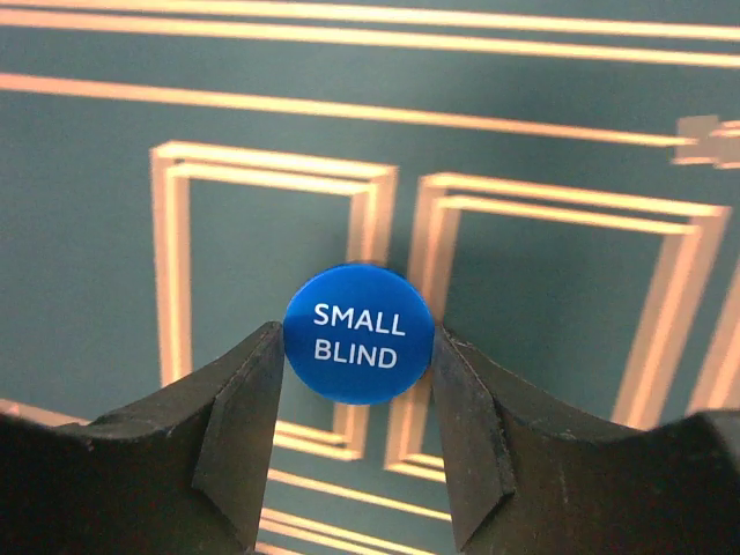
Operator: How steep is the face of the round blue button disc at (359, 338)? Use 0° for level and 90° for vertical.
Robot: 8 deg.
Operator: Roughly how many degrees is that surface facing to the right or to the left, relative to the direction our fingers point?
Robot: Left by 8 deg.
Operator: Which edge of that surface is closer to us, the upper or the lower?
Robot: Upper.
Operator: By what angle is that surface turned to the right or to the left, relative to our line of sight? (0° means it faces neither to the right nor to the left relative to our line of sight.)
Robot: Left by 7 deg.
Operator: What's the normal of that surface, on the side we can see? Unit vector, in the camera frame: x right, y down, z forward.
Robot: (-0.10, 0.20, -0.98)
